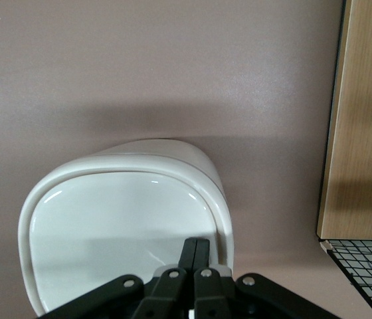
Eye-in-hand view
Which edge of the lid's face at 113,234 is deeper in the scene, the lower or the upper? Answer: Lower
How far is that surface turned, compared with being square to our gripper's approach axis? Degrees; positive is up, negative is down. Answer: -7
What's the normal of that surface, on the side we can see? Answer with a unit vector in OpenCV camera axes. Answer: (-0.07, 0.25, -0.97)
